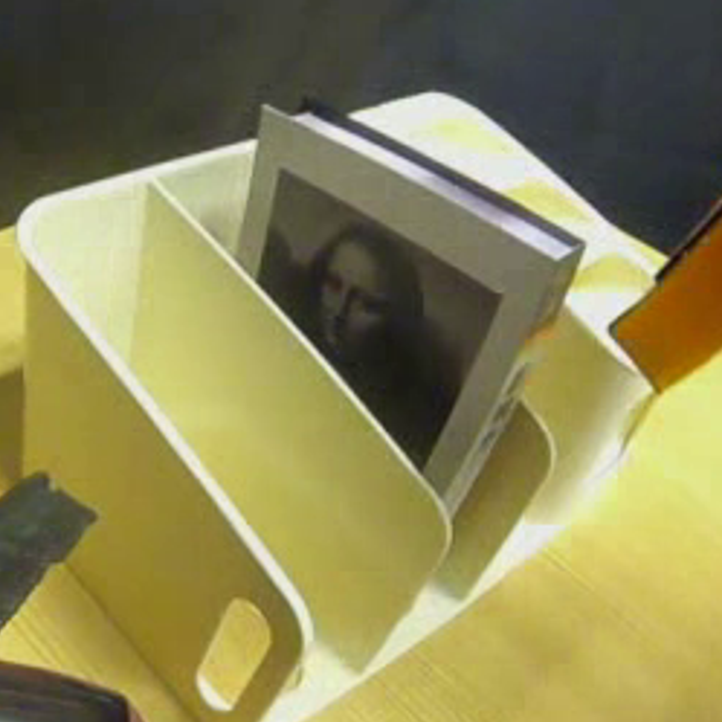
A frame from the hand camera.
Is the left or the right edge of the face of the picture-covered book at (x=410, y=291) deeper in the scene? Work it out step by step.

Normal (right, down, forward): (-0.66, 0.25, -0.71)
Result: left

